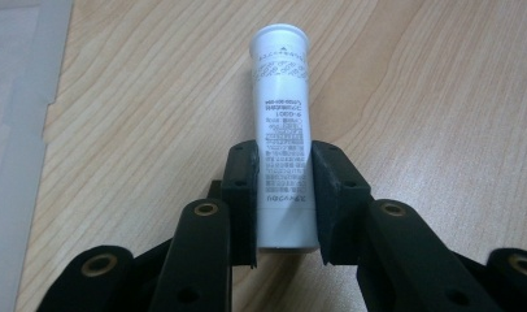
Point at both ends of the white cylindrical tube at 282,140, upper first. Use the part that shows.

277,24 and 287,251

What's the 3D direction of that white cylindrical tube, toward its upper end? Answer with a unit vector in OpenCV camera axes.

[-0.02, -0.97, 0.24]

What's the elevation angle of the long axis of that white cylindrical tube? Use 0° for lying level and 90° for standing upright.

10 degrees

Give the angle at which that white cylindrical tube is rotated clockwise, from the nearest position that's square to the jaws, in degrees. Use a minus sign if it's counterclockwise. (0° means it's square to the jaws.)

-1

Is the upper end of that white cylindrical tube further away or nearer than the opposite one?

further away

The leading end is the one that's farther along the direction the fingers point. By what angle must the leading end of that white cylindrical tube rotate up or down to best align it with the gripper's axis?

turn it down by 59 degrees

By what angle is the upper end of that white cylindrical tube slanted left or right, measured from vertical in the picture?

left by 2 degrees

